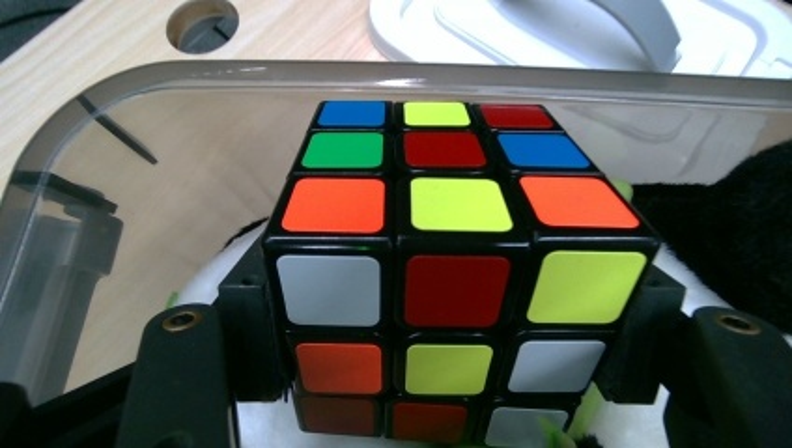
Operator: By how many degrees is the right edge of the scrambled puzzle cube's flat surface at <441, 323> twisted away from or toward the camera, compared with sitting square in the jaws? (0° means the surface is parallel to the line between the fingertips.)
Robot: 1 degree toward the camera.
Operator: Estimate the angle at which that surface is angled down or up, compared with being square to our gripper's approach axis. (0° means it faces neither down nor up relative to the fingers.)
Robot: 14 degrees down.
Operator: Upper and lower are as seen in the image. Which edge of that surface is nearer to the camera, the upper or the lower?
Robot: The upper edge.
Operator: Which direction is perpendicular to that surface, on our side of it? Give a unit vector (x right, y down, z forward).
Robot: [-0.01, 0.52, -0.85]
